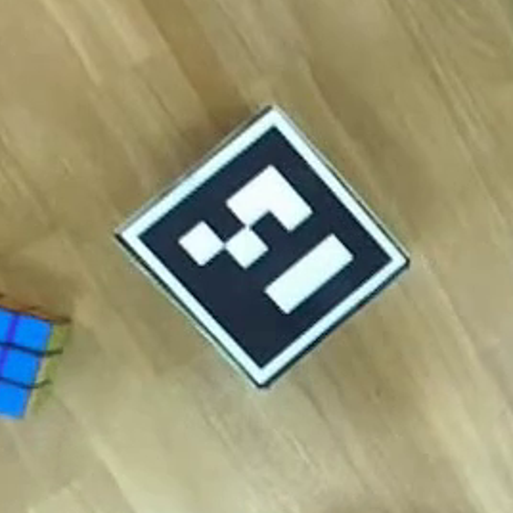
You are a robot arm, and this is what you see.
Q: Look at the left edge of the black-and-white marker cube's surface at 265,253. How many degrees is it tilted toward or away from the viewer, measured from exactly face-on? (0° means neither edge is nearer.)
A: 4 degrees away from the viewer
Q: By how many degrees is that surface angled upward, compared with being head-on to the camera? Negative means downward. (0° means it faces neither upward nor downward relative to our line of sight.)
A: -1
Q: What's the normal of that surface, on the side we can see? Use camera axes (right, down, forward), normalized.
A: x=-0.08, y=0.02, z=-1.00
